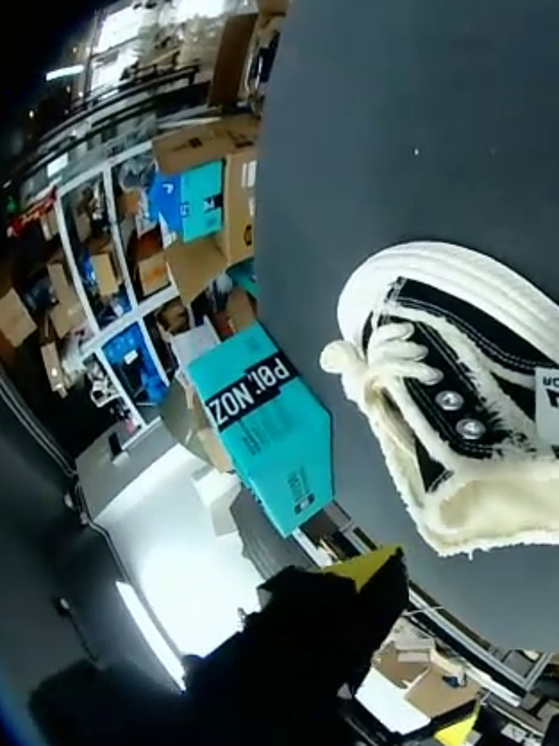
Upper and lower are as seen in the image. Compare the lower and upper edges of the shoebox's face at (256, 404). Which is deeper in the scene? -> The upper edge
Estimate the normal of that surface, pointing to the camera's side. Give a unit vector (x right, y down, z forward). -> (-0.07, -0.61, -0.79)
